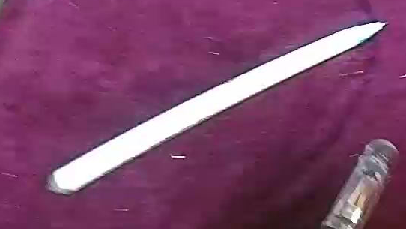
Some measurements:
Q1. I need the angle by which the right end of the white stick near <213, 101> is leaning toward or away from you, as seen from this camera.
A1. 10° away from me

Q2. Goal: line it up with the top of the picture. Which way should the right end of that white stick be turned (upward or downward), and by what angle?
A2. Turn it 27° downward

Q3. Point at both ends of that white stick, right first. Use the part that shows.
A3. <383, 23> and <49, 189>

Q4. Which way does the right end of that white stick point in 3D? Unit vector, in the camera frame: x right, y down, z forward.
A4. [0.89, -0.45, 0.11]

